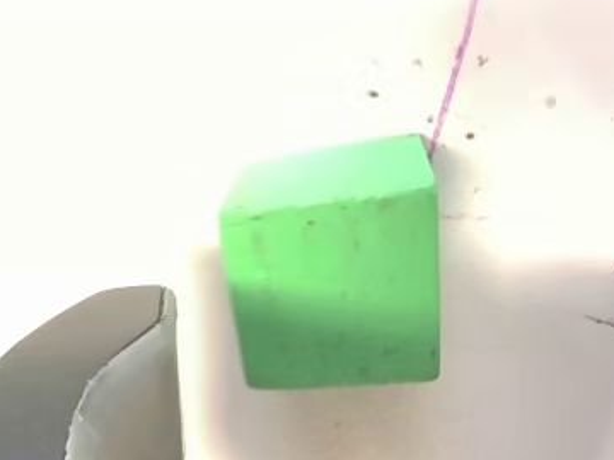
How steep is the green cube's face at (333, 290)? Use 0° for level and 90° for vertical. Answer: 3°
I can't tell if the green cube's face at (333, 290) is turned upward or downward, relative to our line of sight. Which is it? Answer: downward
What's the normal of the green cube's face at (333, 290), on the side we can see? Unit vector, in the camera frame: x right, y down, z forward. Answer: x=-0.02, y=0.30, z=-0.95
